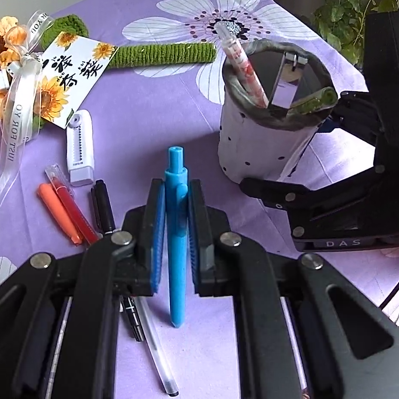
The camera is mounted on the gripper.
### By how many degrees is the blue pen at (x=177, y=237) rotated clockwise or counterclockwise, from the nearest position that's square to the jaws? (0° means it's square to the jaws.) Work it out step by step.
Ends: upper (x=177, y=146); lower (x=178, y=327)
Axis, lower to upper (right, down, forward): [0.03, -0.85, -0.53]
Fingers: [-0.08, -0.53, 0.84]
Result: counterclockwise by 1°

